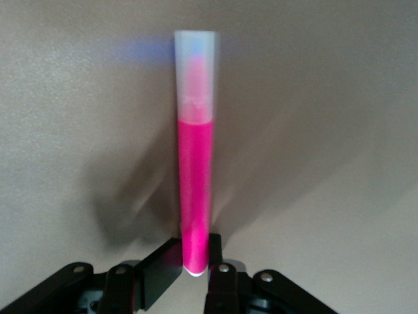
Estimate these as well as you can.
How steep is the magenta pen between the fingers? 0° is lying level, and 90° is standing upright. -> 3°
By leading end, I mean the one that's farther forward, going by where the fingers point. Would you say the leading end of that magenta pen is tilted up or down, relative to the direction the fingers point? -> down
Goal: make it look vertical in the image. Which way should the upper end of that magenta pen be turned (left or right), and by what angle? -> turn it left by 1°
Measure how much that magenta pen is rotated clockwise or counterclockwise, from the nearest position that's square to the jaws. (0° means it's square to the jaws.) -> clockwise by 3°
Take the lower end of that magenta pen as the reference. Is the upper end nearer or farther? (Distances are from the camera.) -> nearer
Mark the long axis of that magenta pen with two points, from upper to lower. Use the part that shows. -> 198,31 and 193,276
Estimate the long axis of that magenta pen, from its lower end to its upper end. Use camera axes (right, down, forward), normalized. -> [0.04, -0.92, -0.39]
